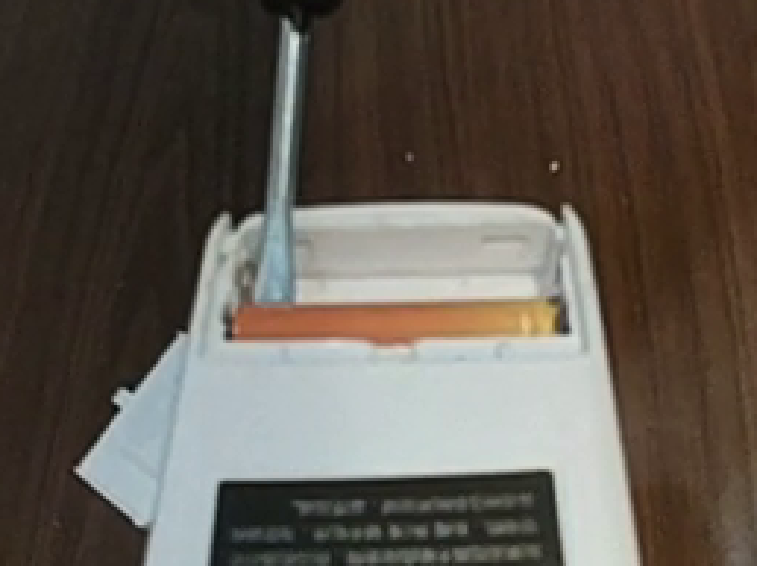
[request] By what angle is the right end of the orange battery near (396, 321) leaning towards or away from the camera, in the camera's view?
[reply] 0°
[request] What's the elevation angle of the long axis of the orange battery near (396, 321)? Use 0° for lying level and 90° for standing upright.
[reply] 16°
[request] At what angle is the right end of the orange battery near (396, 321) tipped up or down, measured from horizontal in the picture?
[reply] Up by 1°
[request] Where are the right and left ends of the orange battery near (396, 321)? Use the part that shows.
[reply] (559, 316) and (233, 324)
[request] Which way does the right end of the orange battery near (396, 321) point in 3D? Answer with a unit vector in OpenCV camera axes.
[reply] (1.00, -0.02, -0.02)
